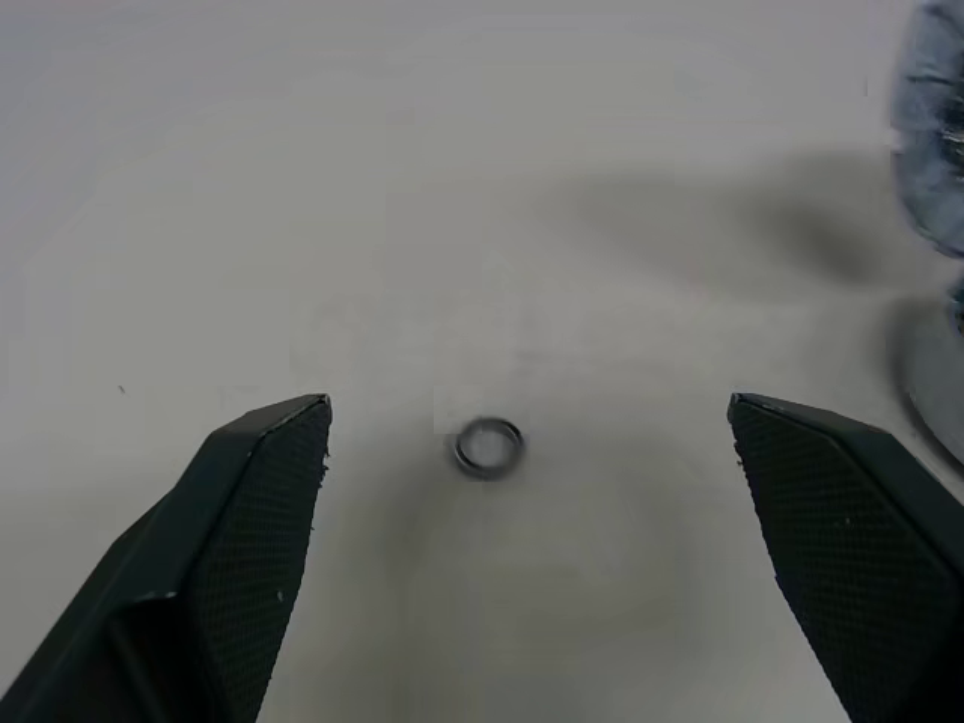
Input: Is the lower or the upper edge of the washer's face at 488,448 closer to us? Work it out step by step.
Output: Normal (right, down, forward): (-0.03, -0.69, -0.72)
Result: The lower edge.
